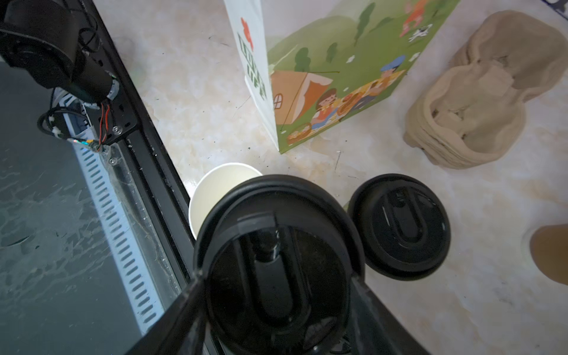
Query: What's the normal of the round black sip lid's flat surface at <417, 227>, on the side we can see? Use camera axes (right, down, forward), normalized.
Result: x=-0.01, y=-0.16, z=-0.99
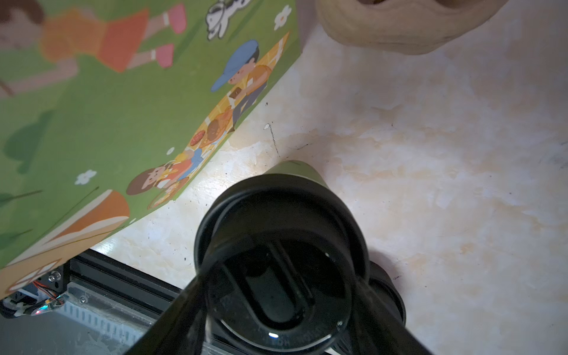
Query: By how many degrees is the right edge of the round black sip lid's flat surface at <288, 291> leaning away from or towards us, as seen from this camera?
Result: towards by 1°
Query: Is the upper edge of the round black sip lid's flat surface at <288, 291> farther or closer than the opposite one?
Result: closer
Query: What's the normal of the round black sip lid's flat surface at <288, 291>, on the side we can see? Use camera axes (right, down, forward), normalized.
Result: x=-0.03, y=0.26, z=-0.96
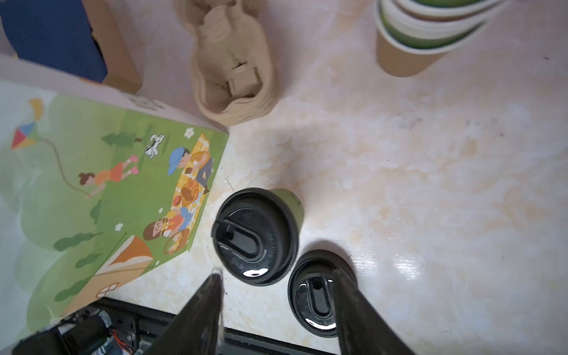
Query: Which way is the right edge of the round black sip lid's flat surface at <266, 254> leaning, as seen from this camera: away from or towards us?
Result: towards
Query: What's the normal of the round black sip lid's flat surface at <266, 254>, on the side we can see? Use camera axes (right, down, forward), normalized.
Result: x=-0.27, y=0.06, z=-0.96
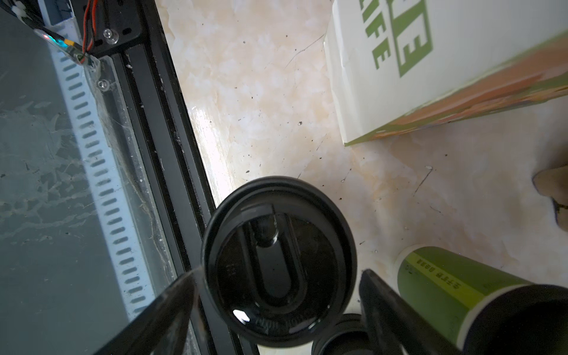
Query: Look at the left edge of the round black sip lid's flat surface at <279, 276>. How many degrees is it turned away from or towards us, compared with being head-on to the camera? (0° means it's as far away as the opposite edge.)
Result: away by 3°
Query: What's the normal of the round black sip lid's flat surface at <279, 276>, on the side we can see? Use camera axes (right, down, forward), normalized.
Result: x=-0.02, y=0.05, z=-1.00
